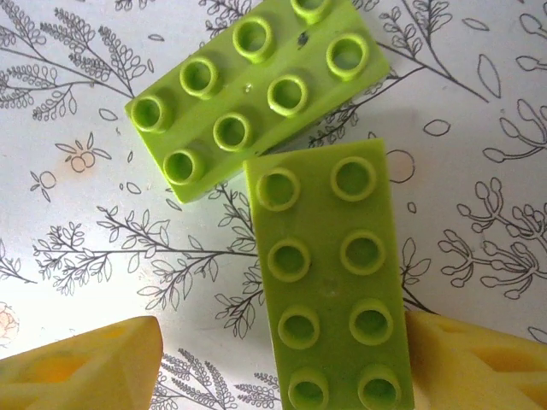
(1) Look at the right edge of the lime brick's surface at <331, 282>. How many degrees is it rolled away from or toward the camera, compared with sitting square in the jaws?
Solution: toward the camera by 7 deg
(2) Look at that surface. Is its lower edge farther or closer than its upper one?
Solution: farther
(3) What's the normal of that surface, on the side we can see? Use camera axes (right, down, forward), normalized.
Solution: (-0.14, 0.12, -0.98)
